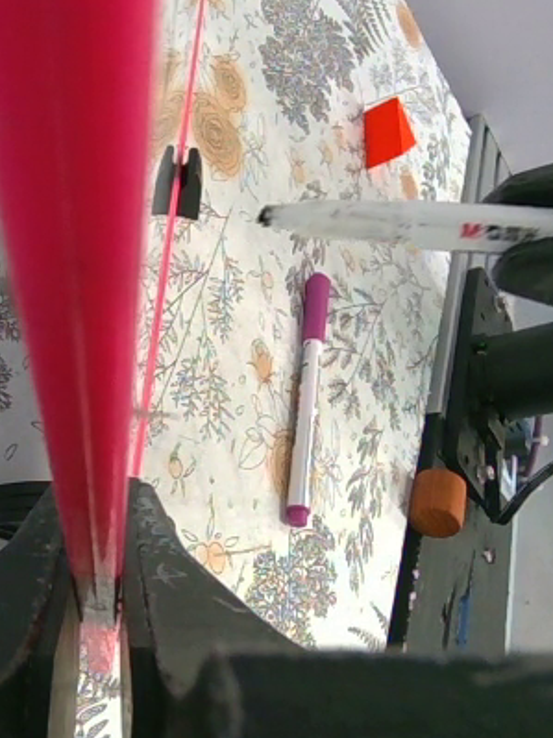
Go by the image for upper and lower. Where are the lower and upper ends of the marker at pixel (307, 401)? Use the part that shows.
(295, 526) and (319, 274)
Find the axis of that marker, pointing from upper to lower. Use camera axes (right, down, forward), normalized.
x=-0.10, y=0.85, z=-0.53
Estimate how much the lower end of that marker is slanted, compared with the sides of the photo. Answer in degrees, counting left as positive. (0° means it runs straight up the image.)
6
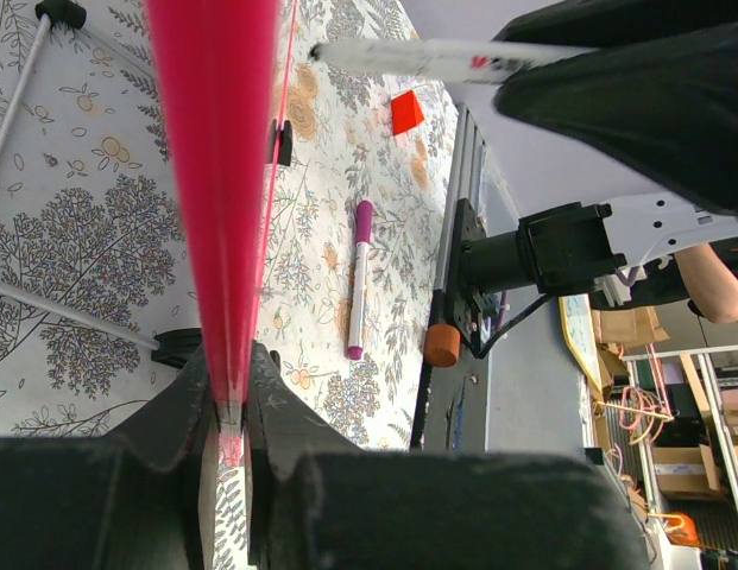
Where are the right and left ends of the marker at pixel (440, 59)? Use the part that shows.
(592, 62) and (309, 57)
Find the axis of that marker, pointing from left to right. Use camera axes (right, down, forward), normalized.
x=0.99, y=0.08, z=0.11
